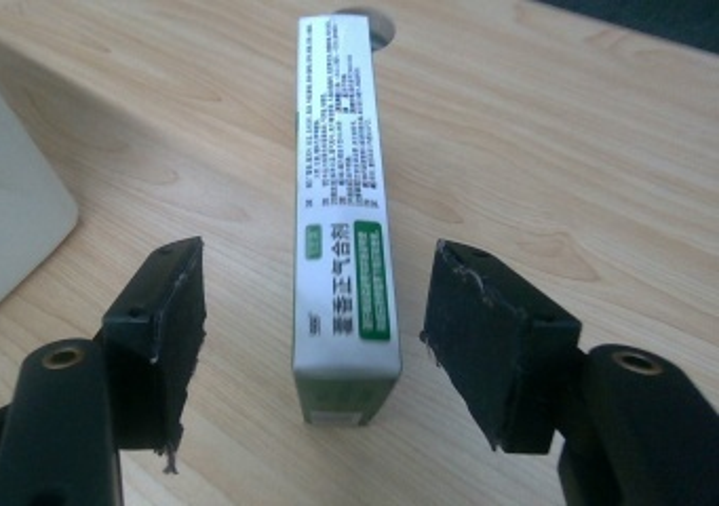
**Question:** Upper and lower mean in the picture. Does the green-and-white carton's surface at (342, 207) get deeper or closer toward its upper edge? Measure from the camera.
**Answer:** deeper

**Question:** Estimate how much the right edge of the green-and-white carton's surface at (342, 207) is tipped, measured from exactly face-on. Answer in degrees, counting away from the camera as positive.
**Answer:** 4

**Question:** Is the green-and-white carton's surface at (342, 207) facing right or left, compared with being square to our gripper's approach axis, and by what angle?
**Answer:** 6 deg left

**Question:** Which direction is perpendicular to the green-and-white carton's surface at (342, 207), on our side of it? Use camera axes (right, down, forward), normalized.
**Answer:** (0.10, -0.46, -0.88)

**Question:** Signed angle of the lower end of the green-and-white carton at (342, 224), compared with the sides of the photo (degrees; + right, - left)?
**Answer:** 2

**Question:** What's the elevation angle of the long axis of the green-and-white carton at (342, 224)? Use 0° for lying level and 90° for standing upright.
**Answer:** 1 deg

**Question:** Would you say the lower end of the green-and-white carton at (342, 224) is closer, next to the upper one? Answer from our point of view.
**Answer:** yep

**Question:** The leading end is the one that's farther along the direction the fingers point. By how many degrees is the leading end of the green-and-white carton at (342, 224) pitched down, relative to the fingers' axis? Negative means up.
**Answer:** -46

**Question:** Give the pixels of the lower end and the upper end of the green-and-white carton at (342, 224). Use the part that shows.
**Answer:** (348, 424) and (335, 13)

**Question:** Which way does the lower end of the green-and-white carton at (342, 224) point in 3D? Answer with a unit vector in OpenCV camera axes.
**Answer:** (0.04, 0.89, -0.46)

